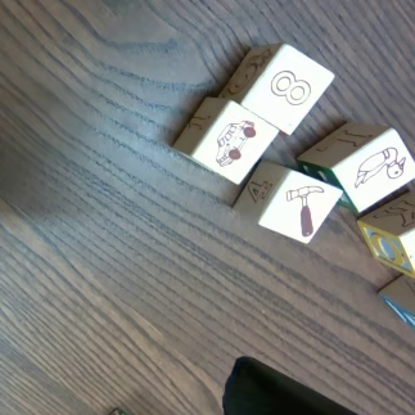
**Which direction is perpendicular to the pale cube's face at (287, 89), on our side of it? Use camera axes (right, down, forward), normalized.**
(0.38, 0.25, -0.89)

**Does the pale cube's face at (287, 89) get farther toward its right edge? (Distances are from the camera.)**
Yes

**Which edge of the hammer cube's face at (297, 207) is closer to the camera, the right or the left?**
Left

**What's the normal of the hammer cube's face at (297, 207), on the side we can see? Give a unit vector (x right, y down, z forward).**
(0.35, 0.28, -0.89)

